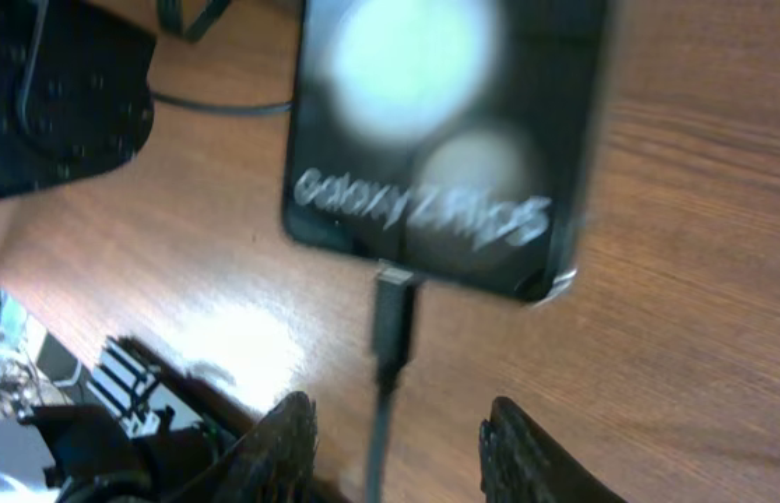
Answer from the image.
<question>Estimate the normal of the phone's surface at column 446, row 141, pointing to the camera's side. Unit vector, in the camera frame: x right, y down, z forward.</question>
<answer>(-0.52, 0.03, -0.85)</answer>
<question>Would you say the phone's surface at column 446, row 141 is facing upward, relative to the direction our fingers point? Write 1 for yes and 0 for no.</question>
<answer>1</answer>
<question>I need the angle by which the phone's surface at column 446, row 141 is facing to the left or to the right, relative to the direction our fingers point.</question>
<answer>Left by 32 degrees.</answer>
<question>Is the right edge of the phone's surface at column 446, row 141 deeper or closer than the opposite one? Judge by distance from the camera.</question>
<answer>Closer.</answer>
